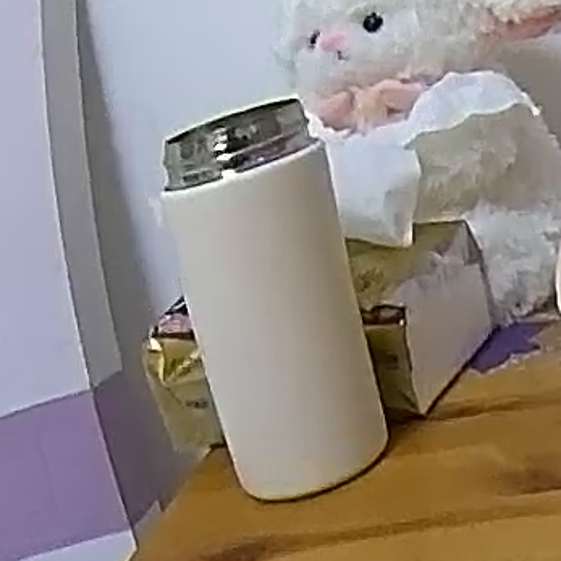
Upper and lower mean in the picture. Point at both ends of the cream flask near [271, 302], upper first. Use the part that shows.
[227, 113] and [325, 492]

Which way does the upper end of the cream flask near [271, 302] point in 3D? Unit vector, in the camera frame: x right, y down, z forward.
[-0.28, -0.92, -0.26]

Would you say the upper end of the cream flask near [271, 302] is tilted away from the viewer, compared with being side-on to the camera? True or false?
false

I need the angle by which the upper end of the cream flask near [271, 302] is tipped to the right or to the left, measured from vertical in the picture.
left by 15 deg

